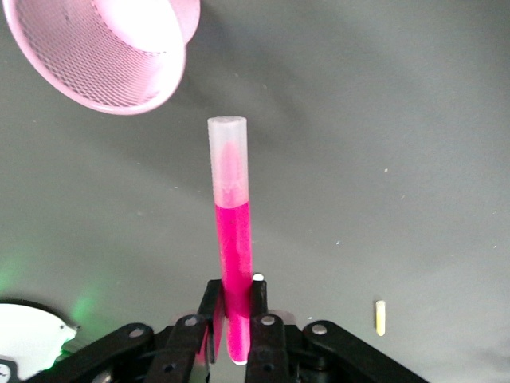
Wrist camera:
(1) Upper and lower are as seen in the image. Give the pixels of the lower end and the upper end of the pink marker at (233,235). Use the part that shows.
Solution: (242,365) and (226,116)
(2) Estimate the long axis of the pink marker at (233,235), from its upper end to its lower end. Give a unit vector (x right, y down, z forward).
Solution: [0.03, 0.94, 0.33]
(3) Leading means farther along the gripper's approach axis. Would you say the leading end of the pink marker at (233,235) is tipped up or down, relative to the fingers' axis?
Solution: down
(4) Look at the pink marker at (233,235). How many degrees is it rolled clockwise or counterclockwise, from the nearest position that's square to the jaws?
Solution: 1° counterclockwise
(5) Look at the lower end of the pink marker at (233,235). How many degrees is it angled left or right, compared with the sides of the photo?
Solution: 4° right
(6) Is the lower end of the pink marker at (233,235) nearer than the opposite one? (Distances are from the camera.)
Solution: nope
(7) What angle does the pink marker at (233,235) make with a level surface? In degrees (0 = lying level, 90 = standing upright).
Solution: 24°
